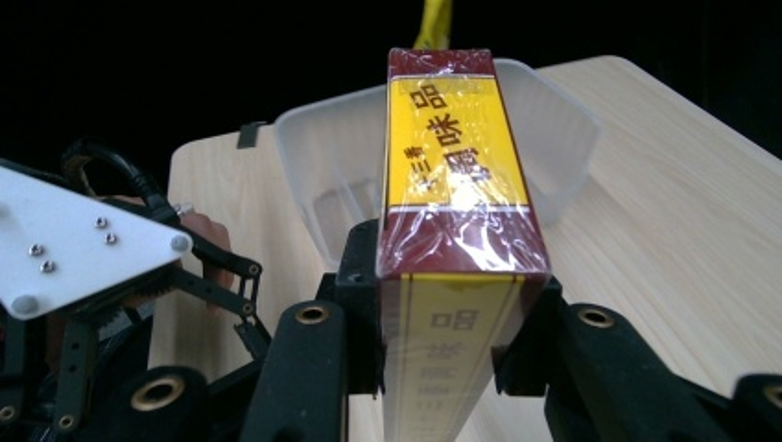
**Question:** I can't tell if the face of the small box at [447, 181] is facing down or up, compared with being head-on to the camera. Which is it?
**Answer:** up

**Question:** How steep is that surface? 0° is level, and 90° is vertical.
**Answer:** 6 degrees

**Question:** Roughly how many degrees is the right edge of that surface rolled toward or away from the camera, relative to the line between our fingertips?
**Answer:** 1 degree toward

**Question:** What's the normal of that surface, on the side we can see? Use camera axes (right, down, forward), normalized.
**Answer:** (-0.01, -0.61, -0.80)

